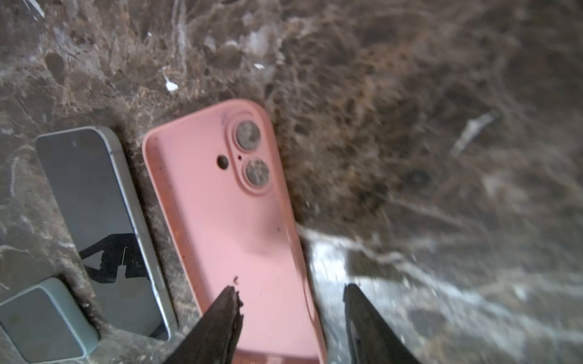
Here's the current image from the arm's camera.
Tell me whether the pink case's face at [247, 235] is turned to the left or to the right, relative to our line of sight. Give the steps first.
Normal (right, down, forward): [-0.27, 0.27, -0.92]
Result: Left.
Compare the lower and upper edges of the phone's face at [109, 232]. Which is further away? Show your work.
Normal (right, down, forward): [-0.28, 0.29, -0.91]
Result: Lower.
